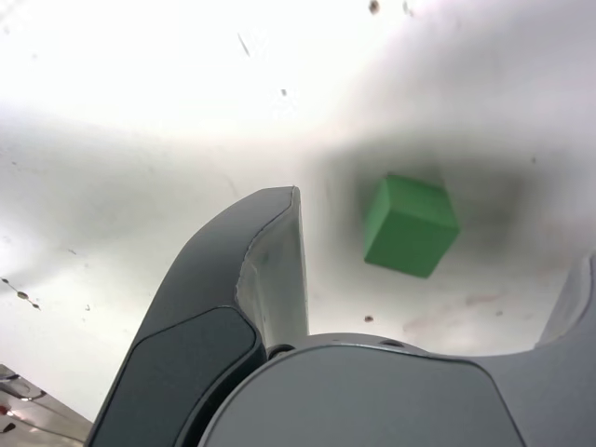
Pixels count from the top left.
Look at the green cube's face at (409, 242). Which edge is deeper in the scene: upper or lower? Lower.
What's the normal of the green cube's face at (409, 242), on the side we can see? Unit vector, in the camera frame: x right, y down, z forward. x=-0.13, y=0.59, z=-0.80
